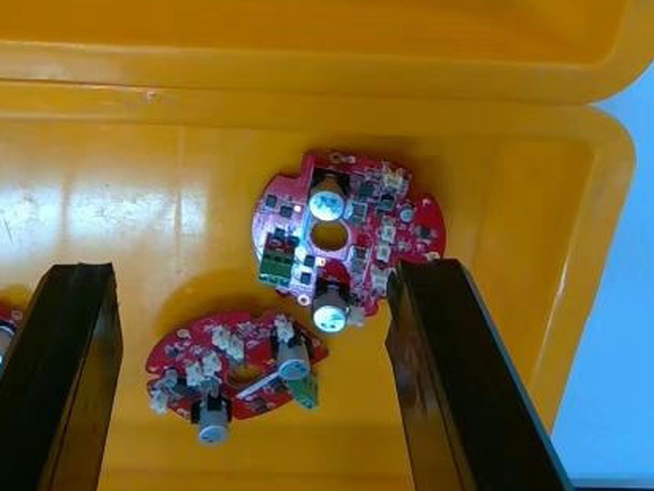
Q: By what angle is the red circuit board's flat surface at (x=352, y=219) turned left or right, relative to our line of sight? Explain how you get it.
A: Normal (right, down, forward): (-0.06, 0.64, -0.77)
Result: 2° left
